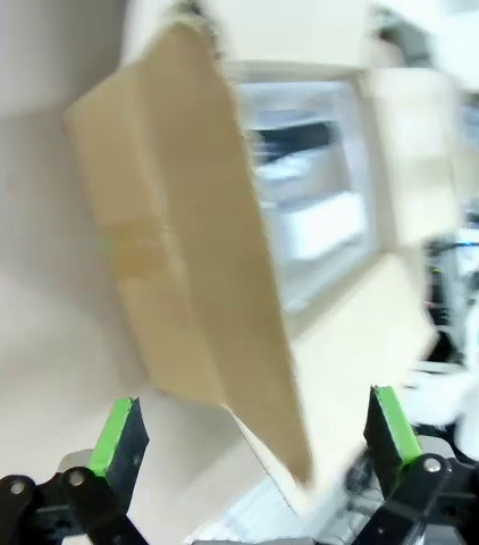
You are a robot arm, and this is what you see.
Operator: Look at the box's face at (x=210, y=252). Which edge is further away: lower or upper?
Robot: Lower.
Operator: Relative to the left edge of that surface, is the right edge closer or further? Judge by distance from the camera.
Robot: Closer.
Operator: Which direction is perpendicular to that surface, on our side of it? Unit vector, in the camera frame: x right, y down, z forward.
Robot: x=-0.69, y=0.36, z=-0.63
